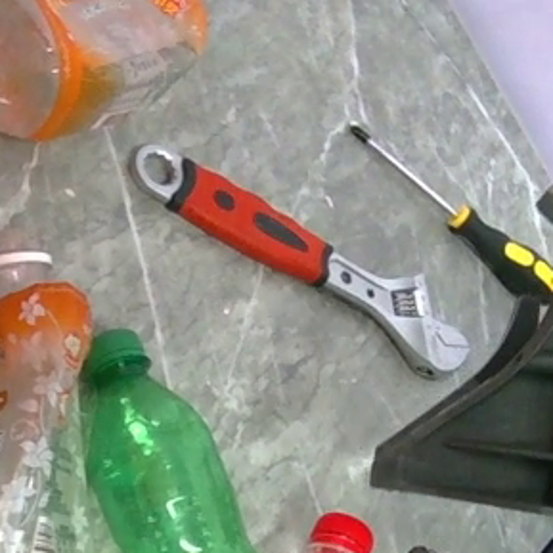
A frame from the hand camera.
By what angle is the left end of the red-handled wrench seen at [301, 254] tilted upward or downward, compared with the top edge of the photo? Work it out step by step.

Ends: left [132, 154]; right [468, 353]
Result: 31 degrees up

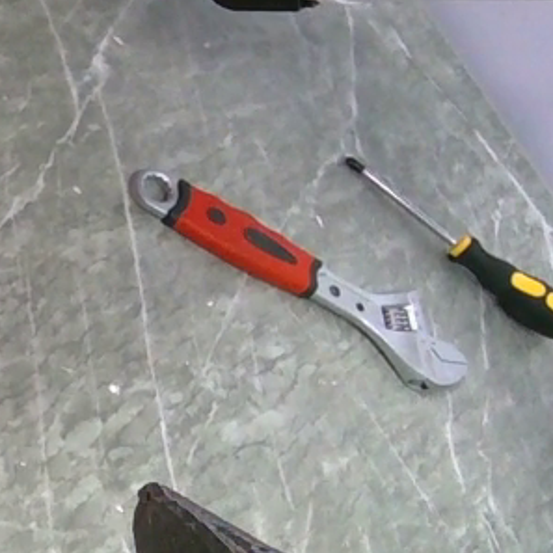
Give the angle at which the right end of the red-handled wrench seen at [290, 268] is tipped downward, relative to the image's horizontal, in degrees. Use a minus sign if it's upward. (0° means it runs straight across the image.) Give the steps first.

Ends: right [469, 370]; left [131, 177]
Result: 30

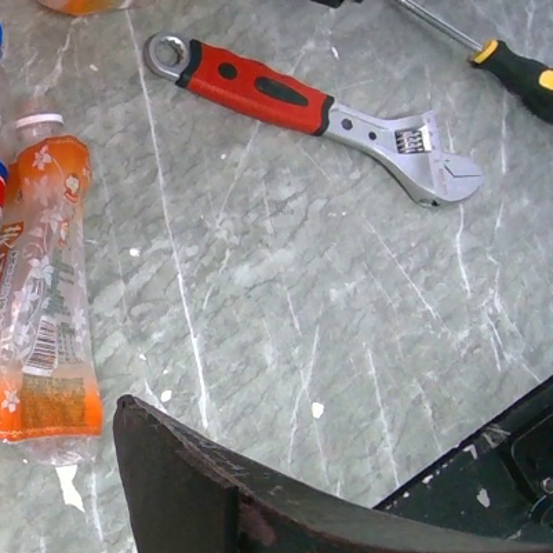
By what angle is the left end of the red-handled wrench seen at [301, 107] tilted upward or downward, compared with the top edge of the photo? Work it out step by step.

Ends: left [145, 47]; right [485, 178]
Result: 21 degrees up

